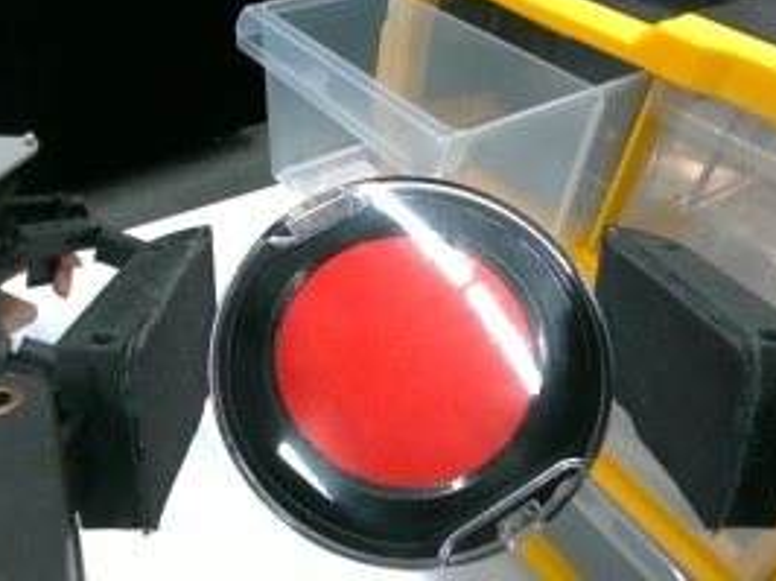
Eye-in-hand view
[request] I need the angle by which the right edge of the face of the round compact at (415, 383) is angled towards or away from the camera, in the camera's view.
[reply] 0°
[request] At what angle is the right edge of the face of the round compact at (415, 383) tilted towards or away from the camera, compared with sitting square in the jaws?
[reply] 6° towards
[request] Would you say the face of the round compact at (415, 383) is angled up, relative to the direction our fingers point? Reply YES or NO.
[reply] YES
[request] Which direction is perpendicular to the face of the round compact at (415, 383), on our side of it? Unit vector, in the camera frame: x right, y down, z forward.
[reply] [-0.04, -0.25, -0.97]
